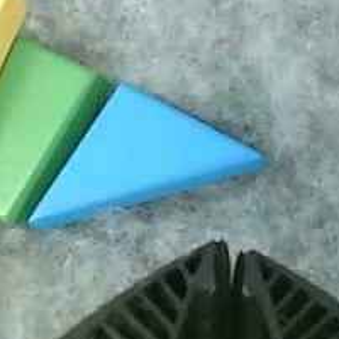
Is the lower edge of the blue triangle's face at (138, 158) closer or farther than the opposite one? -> Closer
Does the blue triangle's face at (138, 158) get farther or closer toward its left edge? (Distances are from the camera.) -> Farther
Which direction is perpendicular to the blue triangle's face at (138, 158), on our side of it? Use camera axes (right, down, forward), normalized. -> x=-0.28, y=-0.25, z=-0.93
